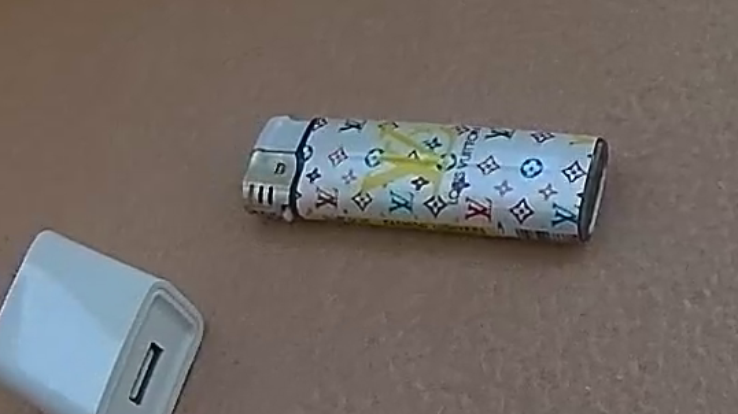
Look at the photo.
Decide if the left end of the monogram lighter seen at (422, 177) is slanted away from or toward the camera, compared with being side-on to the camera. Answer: away from the camera
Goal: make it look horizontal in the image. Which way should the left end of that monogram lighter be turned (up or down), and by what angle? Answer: turn it 5 degrees down
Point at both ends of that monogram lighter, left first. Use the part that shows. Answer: (243, 163) and (603, 194)
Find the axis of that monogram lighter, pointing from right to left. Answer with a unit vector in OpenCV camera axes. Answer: x=-0.87, y=-0.09, z=0.48
